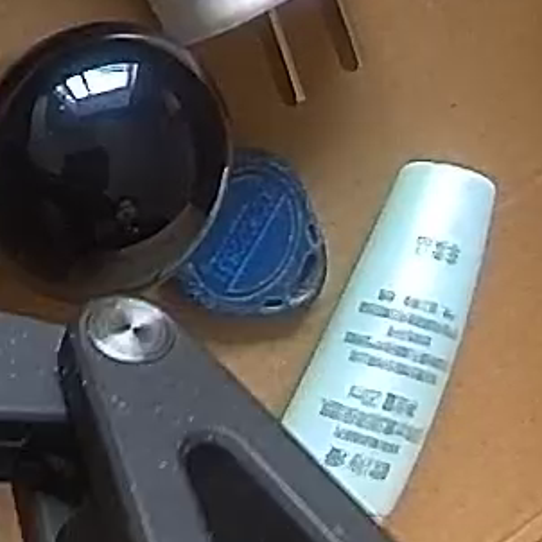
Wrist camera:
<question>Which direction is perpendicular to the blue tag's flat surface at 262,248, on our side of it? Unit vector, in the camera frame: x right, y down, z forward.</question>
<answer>(0.51, 0.10, -0.86)</answer>
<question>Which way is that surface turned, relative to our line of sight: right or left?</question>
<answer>right</answer>
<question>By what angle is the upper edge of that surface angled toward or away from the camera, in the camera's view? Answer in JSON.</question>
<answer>{"direction": "toward", "degrees": 5}</answer>
